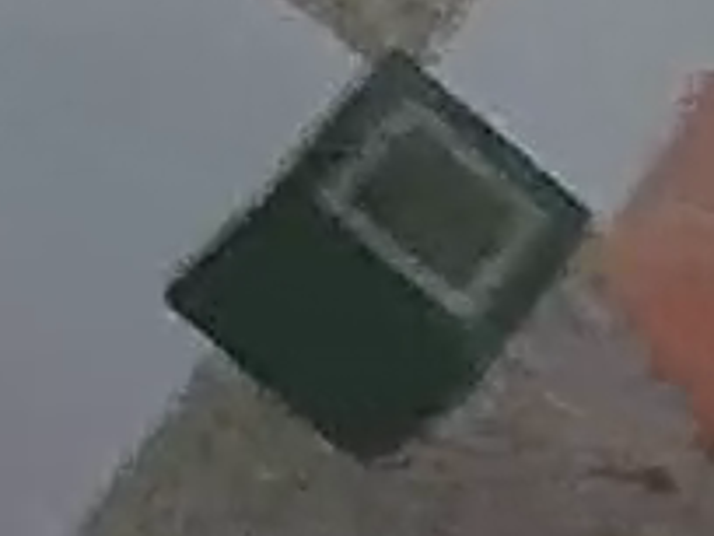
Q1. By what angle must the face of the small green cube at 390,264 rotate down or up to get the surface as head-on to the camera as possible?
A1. turn it up by 2 degrees

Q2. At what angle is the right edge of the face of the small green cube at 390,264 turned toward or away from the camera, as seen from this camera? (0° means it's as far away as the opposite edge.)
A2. away by 6 degrees

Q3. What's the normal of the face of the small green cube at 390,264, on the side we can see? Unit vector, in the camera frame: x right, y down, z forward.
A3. [0.09, 0.03, -1.00]

